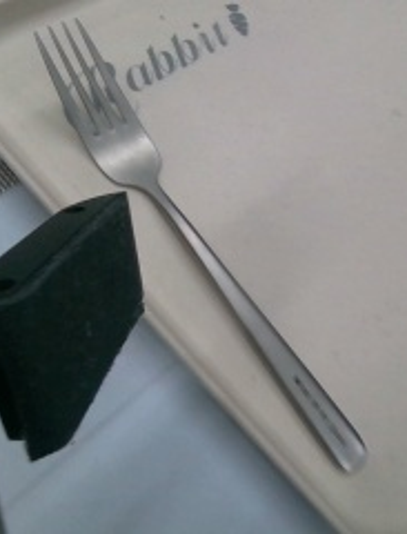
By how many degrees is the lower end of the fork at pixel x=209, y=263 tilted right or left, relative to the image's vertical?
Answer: Right by 37°.
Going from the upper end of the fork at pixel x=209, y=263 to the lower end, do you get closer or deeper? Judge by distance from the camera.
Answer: Closer.
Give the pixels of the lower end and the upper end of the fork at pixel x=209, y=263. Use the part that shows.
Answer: x=362, y=466 and x=37, y=32
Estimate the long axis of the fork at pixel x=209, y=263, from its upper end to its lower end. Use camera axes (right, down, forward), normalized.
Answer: [0.57, 0.78, -0.26]
